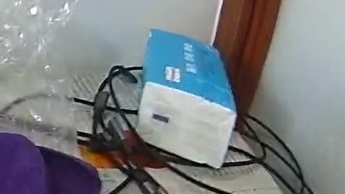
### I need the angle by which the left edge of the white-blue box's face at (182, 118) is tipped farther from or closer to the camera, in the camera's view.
0 degrees

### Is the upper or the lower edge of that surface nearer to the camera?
the upper edge

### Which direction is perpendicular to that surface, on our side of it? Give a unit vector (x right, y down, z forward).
(-0.02, 0.38, -0.93)

